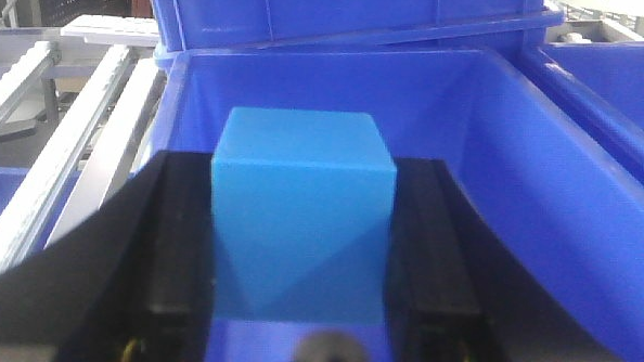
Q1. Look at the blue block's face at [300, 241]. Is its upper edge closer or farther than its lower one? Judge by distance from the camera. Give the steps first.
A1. Normal (right, down, forward): [0.03, 0.47, -0.88]
Result: closer

